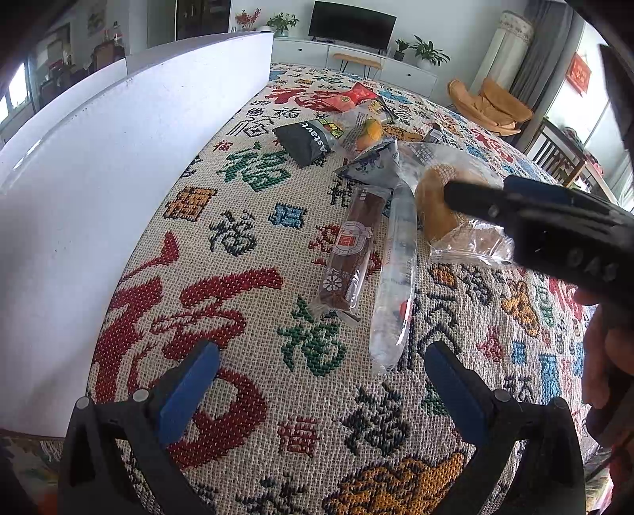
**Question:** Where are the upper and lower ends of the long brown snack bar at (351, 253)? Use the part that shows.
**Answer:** (372, 184) and (329, 321)

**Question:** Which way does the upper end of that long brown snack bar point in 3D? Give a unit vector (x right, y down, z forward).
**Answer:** (0.31, -0.74, 0.59)

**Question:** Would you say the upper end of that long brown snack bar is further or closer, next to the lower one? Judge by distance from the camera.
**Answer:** further

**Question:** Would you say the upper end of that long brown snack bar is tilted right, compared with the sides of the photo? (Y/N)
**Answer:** Y

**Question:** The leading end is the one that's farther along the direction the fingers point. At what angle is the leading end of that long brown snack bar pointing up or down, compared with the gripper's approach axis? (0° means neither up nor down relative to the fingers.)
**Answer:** up by 40°

